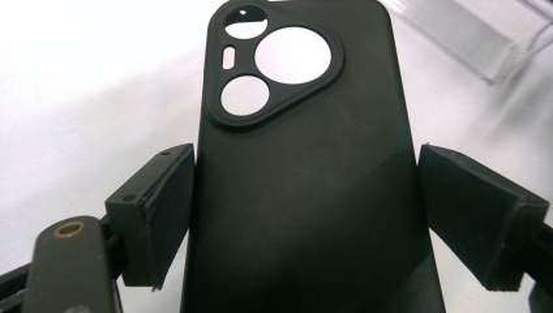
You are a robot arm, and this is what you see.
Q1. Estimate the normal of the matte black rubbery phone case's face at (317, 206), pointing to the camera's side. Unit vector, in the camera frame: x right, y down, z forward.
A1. (-0.10, -0.30, -0.95)

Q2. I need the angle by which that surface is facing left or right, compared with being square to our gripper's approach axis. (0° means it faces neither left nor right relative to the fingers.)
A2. left by 7 degrees

